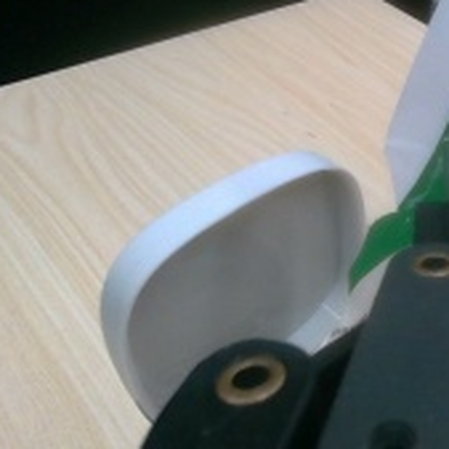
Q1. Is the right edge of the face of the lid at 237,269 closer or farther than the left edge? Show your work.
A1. Normal (right, down, forward): (0.61, 0.57, -0.56)
Result: farther

